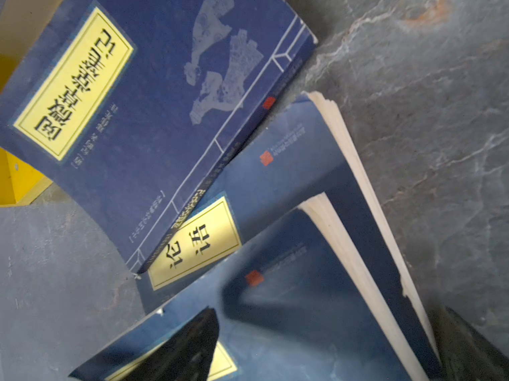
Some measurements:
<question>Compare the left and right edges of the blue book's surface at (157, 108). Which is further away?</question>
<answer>Left</answer>
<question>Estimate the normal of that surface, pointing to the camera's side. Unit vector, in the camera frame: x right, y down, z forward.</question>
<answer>(-0.54, 0.15, -0.83)</answer>
